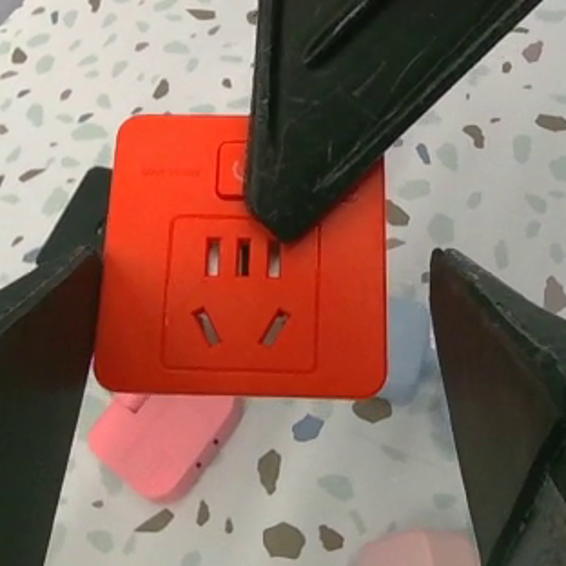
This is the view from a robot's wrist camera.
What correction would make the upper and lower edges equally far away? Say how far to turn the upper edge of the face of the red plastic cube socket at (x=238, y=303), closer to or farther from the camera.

Turn it closer to the camera by 4°.

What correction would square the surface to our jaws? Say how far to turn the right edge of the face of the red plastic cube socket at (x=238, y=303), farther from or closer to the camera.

Turn it farther from the camera by 4°.

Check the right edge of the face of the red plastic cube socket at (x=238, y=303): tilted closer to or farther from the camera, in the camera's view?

Closer to the camera.

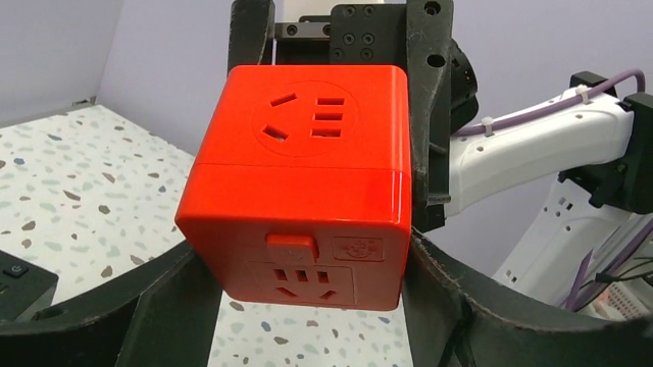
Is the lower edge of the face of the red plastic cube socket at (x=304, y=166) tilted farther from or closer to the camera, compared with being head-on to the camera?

Closer to the camera.

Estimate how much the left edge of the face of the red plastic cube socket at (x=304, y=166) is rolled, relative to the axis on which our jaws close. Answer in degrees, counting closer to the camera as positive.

-6

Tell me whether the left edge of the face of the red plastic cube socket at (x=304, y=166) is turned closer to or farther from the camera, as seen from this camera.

Farther from the camera.

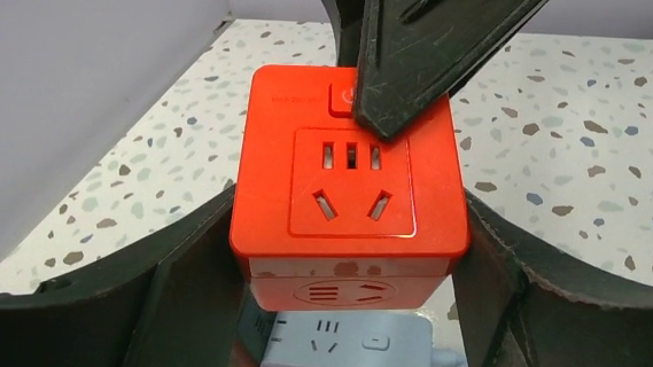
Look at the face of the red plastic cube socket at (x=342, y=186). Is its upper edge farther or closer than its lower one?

Farther.

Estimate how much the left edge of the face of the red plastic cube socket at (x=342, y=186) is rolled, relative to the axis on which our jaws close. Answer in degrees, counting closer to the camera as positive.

3

